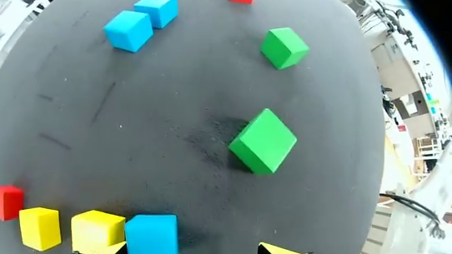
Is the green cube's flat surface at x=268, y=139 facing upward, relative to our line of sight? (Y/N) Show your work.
Normal (right, down, forward): [0.23, -0.29, -0.93]
Result: Y
